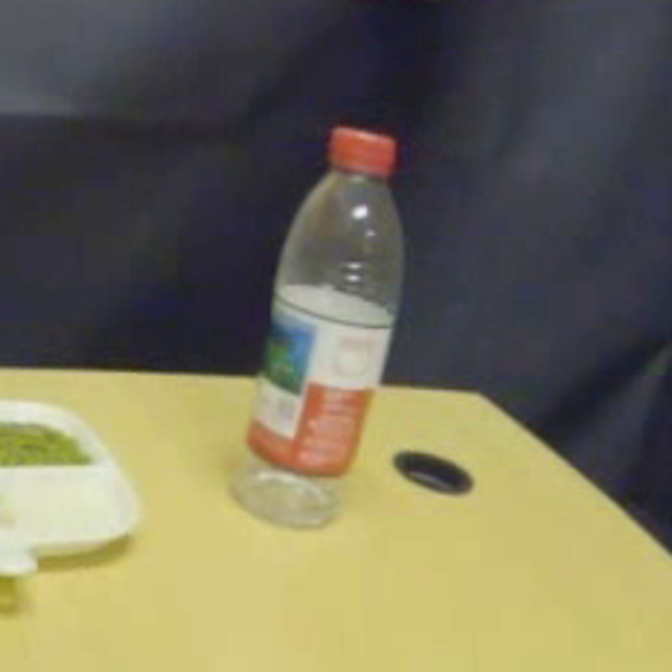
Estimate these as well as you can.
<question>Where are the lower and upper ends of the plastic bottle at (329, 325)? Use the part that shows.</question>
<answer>(274, 521) and (362, 129)</answer>
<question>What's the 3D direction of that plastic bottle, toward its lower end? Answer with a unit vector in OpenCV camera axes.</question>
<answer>[-0.24, 0.96, 0.15]</answer>
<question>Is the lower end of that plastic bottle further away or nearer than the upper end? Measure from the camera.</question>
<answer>Further away.</answer>
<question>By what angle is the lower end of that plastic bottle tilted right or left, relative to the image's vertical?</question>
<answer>13 degrees left.</answer>
